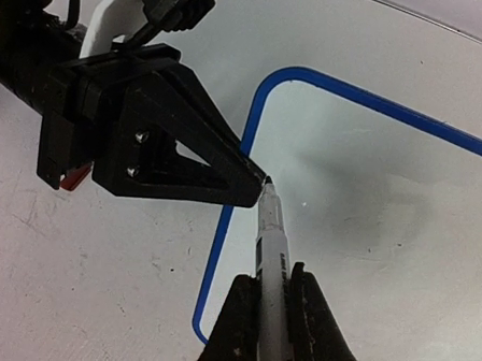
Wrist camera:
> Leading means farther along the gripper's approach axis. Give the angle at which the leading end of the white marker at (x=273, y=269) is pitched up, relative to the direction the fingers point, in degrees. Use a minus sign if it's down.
-9
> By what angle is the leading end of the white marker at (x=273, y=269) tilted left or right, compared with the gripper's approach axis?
Left by 1°
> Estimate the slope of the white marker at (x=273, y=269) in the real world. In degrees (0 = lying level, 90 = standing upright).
32°
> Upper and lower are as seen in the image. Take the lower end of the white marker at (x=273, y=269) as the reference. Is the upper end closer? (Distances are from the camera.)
Nope
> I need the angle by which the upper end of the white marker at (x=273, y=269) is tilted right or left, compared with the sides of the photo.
Left by 1°
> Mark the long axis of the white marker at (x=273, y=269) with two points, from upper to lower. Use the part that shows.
(x=271, y=177) and (x=275, y=360)
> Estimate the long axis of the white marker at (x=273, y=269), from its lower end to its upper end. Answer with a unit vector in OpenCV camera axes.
x=0.06, y=-0.49, z=0.87
